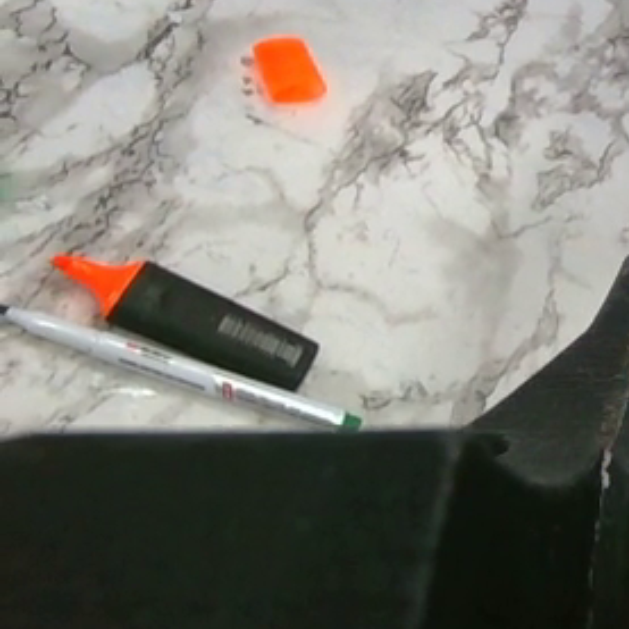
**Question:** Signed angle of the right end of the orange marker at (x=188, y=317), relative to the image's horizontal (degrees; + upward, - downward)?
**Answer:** -24

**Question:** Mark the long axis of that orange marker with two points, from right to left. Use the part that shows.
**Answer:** (x=307, y=370) and (x=55, y=257)

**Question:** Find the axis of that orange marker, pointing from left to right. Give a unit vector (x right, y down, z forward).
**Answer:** [0.88, 0.47, 0.07]

